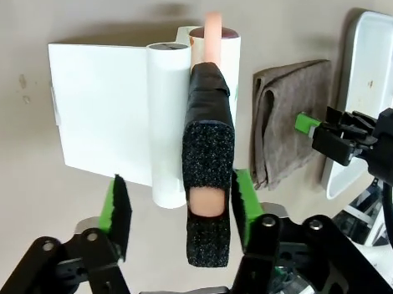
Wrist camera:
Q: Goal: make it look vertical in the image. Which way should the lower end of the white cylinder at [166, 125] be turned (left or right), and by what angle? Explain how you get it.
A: Ends: lower [165, 208]; upper [167, 42]
Result: Turn it right by 1 deg.
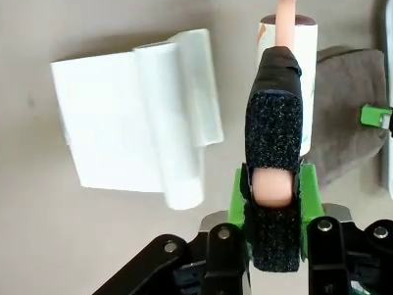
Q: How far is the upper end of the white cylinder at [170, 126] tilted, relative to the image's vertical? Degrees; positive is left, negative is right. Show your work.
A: Ends: upper [152, 44]; lower [191, 207]
Result: 13
